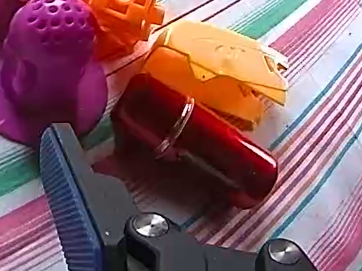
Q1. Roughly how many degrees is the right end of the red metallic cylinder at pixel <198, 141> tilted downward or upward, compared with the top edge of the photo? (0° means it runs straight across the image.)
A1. 31 deg downward

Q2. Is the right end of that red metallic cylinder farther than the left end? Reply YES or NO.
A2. YES

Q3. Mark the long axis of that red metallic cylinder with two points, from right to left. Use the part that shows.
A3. <273, 186> and <121, 95>

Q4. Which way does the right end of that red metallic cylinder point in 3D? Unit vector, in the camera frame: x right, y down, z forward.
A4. (0.84, 0.50, 0.20)

